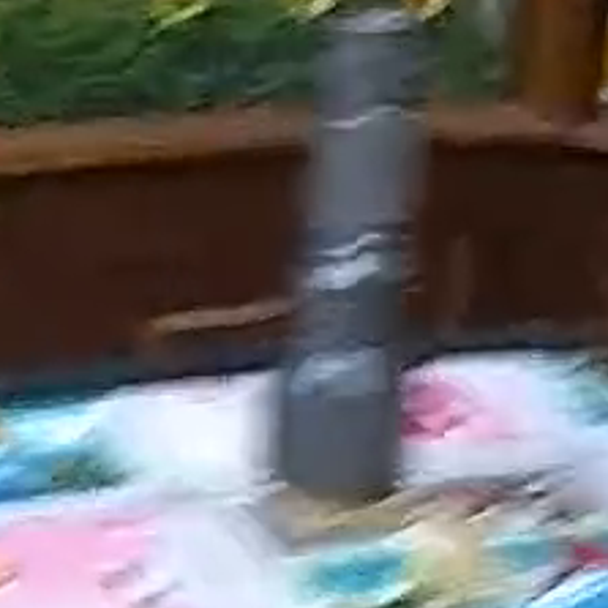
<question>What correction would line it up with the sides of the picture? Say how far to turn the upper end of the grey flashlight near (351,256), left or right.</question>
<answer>Turn it left by 7 degrees</answer>
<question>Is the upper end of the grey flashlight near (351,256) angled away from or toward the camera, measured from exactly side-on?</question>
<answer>Toward</answer>
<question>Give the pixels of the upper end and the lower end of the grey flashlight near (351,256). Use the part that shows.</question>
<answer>(385,9) and (325,505)</answer>
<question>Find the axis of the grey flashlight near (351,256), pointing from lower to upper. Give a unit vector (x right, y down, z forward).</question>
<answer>(0.08, -0.98, -0.19)</answer>
